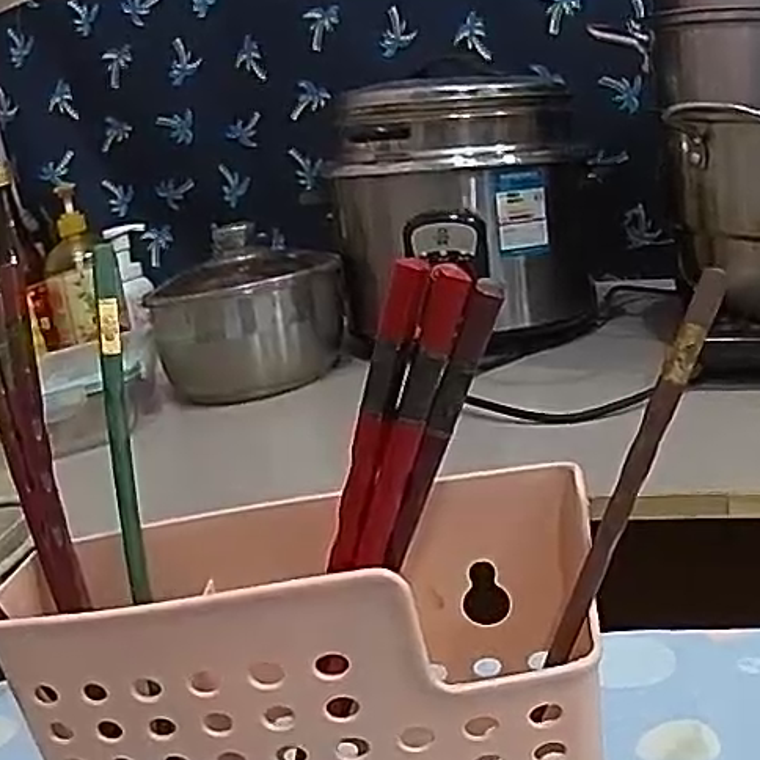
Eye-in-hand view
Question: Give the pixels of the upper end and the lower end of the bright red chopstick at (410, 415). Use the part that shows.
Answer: (460, 265) and (364, 567)

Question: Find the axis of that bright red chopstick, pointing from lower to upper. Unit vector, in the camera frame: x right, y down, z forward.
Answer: (0.26, -0.92, -0.30)

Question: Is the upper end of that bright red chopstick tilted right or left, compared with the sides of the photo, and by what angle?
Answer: 18° right

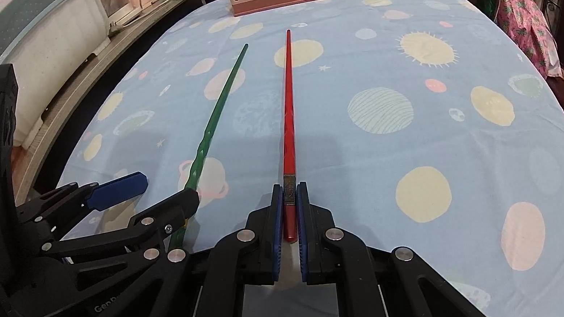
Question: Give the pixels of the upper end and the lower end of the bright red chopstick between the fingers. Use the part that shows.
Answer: (288, 29) and (290, 242)

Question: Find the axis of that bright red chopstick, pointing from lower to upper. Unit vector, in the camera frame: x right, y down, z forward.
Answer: (0.01, -0.82, 0.57)

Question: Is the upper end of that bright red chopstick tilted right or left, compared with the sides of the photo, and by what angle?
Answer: 0°

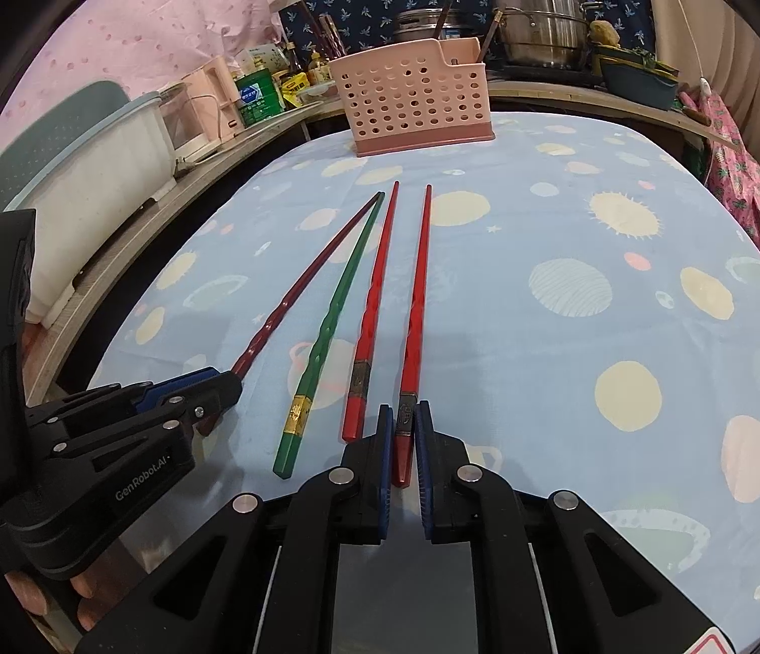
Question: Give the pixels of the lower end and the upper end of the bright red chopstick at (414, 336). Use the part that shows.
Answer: (398, 488) and (429, 185)

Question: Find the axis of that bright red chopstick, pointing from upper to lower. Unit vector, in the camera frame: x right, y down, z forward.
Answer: (-0.15, 0.77, -0.62)

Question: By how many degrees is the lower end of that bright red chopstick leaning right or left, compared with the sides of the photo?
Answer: 6° left

